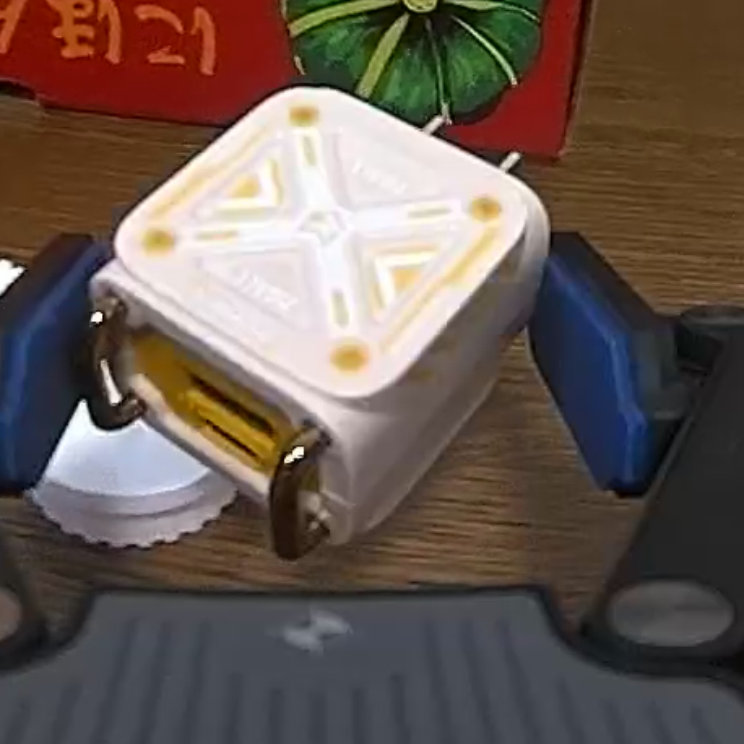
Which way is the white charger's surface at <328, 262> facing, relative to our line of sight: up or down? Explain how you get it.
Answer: Normal (right, down, forward): [0.02, -0.57, -0.82]
Result: Up.
